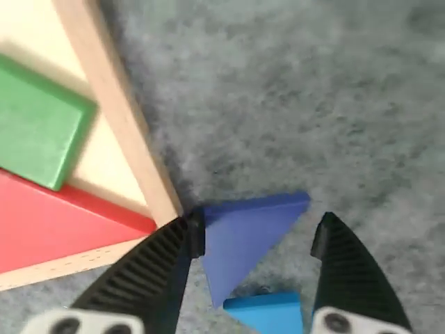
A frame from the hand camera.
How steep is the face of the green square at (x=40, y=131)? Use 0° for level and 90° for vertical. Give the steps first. Normal (right, down, forward): [-0.01, 0.43, -0.90]
Up: [-0.03, 0.44, -0.90]
Result: 1 degree
